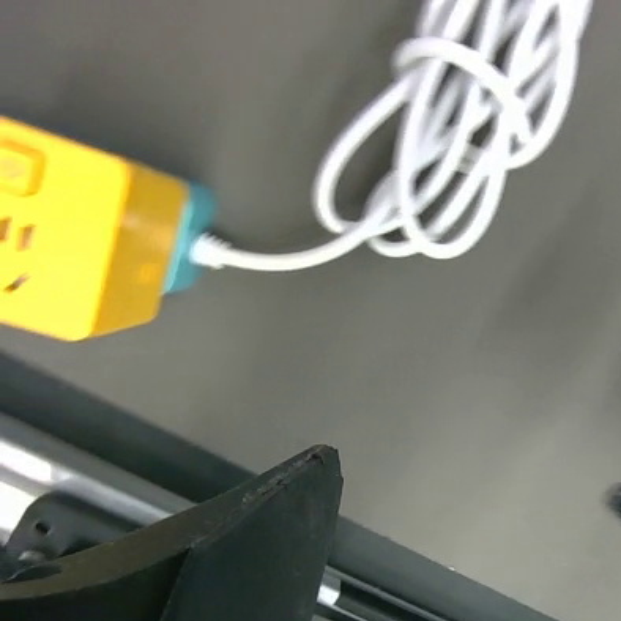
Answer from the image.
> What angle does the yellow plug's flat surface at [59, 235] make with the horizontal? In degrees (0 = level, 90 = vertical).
7 degrees
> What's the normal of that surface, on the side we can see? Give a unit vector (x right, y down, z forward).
[-0.03, 0.10, -0.99]
